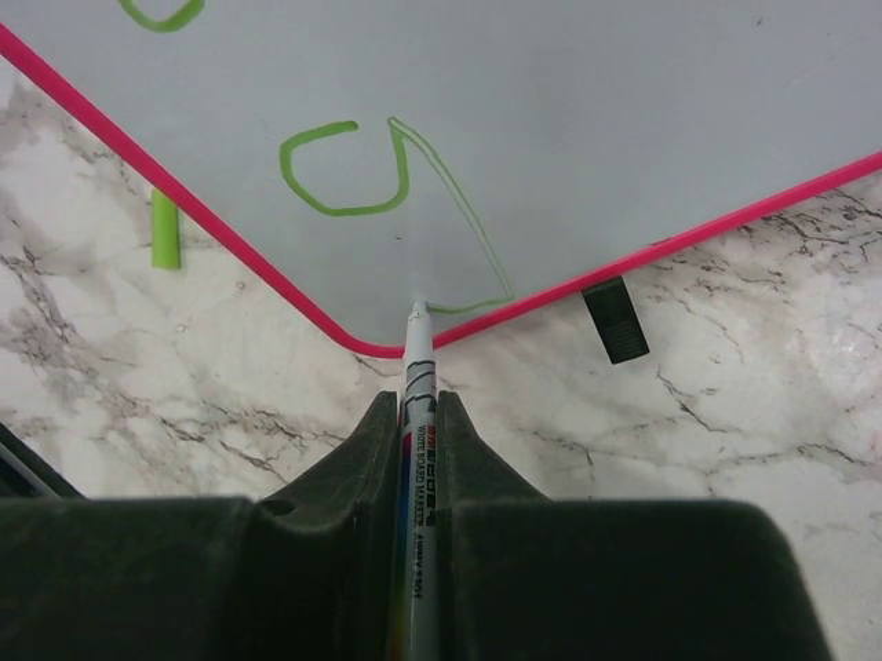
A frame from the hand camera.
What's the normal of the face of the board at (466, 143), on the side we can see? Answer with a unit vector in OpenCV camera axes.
[0.07, 0.67, -0.74]

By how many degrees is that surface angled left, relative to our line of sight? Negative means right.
-7

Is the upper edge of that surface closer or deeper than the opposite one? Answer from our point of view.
Closer

